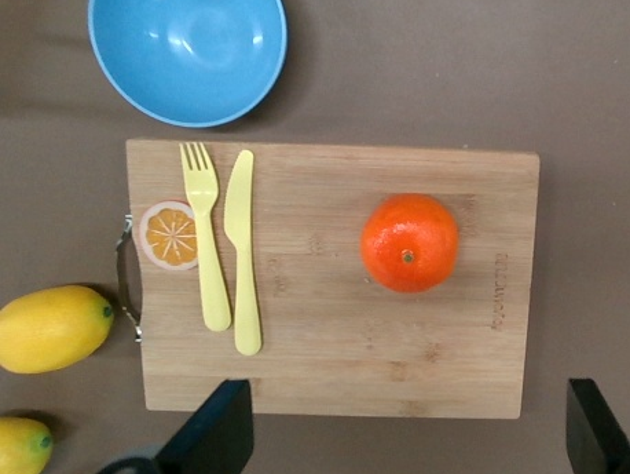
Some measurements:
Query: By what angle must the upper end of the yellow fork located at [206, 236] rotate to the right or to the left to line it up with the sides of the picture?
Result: turn it right by 6°
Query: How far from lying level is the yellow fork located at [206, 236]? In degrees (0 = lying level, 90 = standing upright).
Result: 1°
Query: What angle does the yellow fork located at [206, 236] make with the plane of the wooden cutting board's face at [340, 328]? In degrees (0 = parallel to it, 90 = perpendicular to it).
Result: 0°
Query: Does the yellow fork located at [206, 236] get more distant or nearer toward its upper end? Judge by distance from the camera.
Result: nearer
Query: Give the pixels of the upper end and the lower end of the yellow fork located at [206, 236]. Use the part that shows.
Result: [196, 142] and [216, 331]
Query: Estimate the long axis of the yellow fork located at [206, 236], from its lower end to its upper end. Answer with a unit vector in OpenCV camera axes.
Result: x=-0.07, y=-0.96, z=-0.27
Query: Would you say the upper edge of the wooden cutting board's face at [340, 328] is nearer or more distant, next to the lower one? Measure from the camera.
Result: nearer
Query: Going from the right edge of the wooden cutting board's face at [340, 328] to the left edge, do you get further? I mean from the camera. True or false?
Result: true
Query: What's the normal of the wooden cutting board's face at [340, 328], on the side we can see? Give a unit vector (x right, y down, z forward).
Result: x=-0.20, y=0.27, z=-0.94
